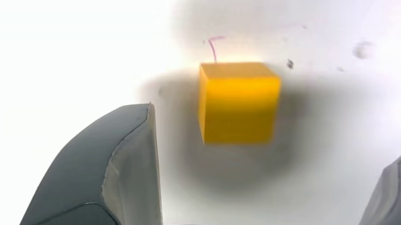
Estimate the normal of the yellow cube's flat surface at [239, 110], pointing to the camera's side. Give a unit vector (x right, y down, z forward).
(0.10, 0.36, -0.93)
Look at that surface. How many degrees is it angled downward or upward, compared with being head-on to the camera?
down by 21°
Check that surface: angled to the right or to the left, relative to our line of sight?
right
